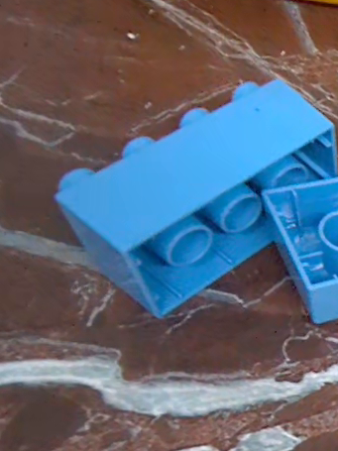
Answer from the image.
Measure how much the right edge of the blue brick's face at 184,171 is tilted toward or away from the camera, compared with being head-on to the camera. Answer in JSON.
{"direction": "toward", "degrees": 10}
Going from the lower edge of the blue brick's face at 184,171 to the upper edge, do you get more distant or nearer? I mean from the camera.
More distant
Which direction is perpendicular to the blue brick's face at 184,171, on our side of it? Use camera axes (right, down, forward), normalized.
(-0.16, -0.56, -0.81)
